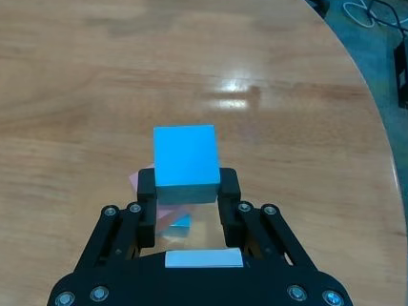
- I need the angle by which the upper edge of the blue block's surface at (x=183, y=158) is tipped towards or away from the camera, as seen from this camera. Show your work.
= Normal (right, down, forward): (0.03, -0.49, -0.87)
Result: Away by 29°
